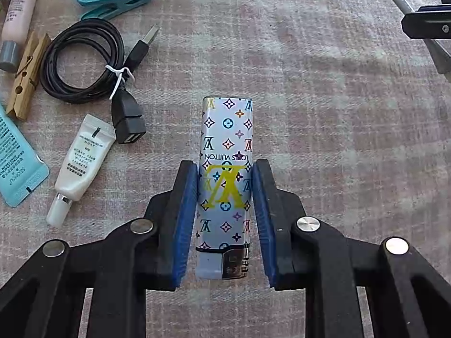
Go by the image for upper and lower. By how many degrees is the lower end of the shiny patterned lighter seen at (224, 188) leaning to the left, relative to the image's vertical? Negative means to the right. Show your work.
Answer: Ends: lower (221, 279); upper (226, 96)
Result: 2
